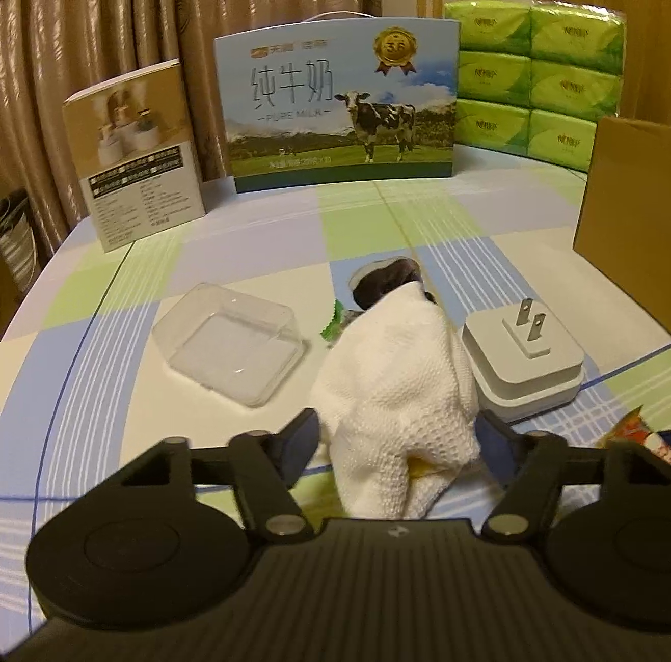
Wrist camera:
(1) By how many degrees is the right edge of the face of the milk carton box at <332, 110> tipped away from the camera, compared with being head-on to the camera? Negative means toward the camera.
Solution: -2
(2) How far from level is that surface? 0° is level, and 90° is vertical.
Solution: 88 degrees.
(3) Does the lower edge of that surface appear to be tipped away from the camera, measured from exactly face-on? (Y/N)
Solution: Y
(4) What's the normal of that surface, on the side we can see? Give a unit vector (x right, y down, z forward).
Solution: (-0.01, 0.67, -0.75)
